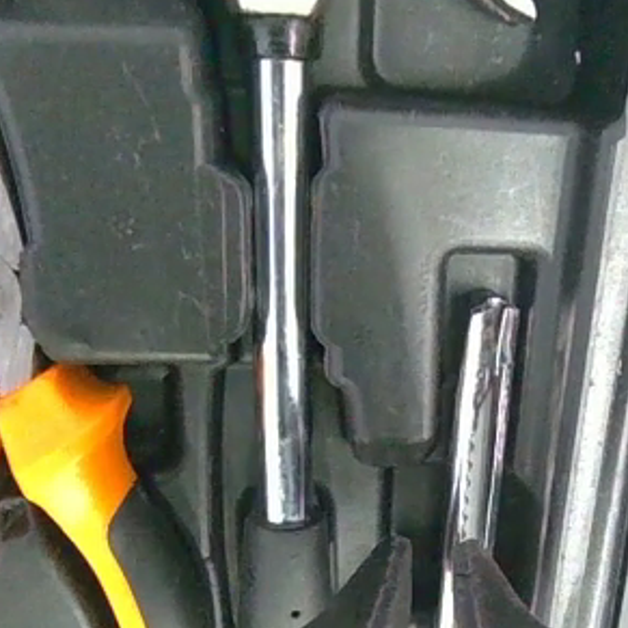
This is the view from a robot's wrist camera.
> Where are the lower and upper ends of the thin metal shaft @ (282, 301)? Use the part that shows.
(286, 525) and (277, 58)
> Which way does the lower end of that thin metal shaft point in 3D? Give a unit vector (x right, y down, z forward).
(-0.01, 0.95, 0.32)
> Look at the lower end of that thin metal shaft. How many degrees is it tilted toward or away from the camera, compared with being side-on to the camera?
Away from the camera by 19°
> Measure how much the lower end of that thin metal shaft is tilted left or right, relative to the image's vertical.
Right by 1°
